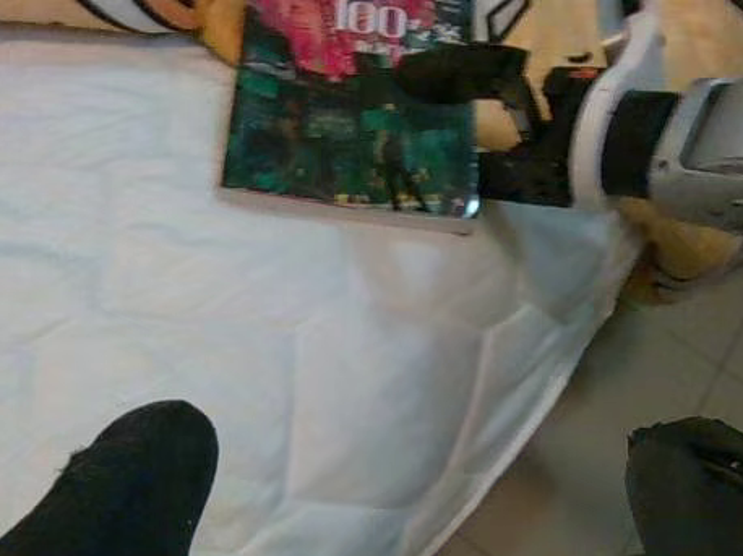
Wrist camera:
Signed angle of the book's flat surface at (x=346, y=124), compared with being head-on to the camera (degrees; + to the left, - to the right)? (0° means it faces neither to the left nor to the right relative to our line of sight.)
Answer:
-9
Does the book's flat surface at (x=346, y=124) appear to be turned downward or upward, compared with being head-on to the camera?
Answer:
Upward
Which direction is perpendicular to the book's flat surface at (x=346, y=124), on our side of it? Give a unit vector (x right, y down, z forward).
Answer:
(0.16, -0.43, -0.89)
